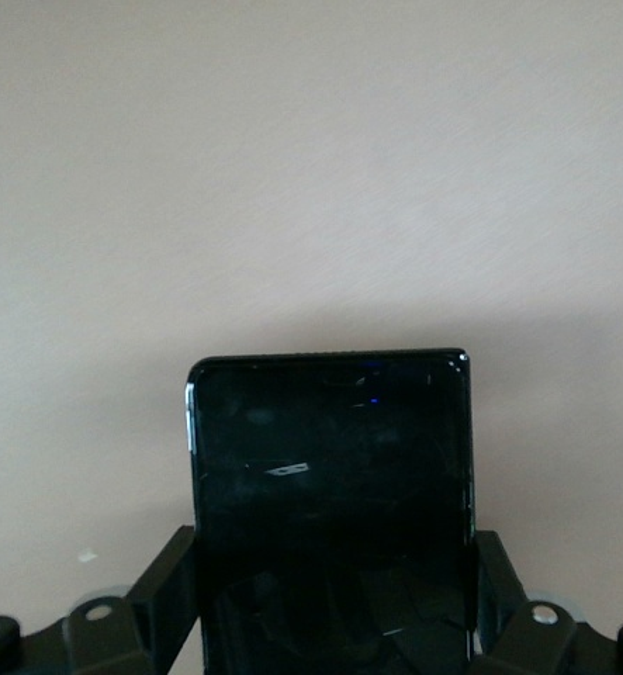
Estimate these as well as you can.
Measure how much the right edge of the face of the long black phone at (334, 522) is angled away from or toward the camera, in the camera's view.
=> 3° toward
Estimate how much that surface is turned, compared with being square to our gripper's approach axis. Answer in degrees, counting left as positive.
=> -2
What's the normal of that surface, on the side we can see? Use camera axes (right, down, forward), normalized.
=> (-0.09, 0.03, -1.00)
